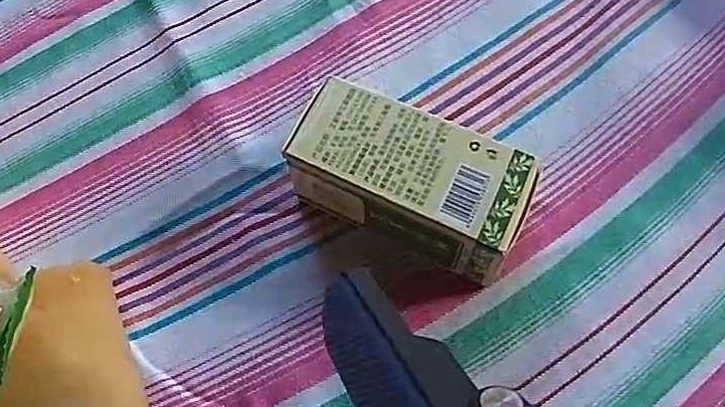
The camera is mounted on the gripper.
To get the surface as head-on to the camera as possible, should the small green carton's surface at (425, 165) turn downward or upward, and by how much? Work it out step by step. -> Normal (right, down, forward): [-0.06, -0.37, -0.93]
Result: turn it 25° downward
